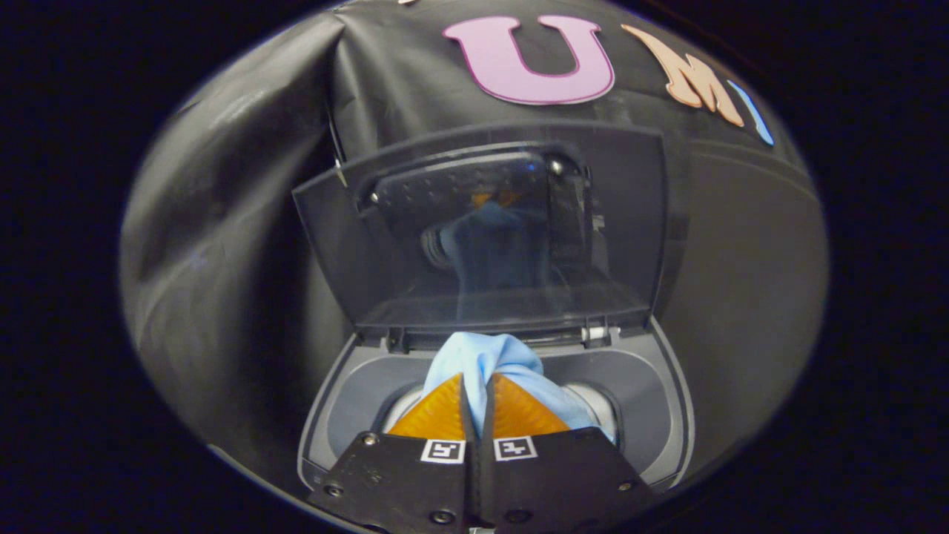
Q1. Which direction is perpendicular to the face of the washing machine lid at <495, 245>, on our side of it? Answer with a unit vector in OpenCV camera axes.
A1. x=-0.14, y=0.47, z=-0.87

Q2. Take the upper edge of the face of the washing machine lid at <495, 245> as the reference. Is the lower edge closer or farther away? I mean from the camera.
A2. farther away

